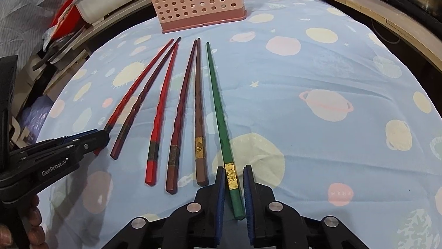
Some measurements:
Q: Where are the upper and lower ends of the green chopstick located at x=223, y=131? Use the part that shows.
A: x=207, y=42 and x=240, y=219
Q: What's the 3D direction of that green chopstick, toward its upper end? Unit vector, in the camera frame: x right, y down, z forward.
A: (-0.14, -0.75, 0.65)
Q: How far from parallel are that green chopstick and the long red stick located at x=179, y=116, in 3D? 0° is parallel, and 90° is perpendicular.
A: 6°
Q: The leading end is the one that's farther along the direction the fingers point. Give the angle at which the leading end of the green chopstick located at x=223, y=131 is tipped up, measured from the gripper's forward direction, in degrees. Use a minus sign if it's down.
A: 36
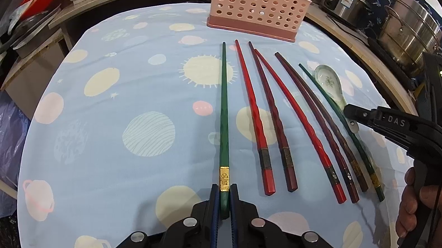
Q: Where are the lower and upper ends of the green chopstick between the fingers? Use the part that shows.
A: x=224, y=219 and x=224, y=42
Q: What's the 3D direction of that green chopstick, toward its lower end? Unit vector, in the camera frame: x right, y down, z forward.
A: (-0.01, 0.80, -0.60)
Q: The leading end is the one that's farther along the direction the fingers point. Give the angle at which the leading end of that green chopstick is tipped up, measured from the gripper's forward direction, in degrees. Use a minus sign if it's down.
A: 45
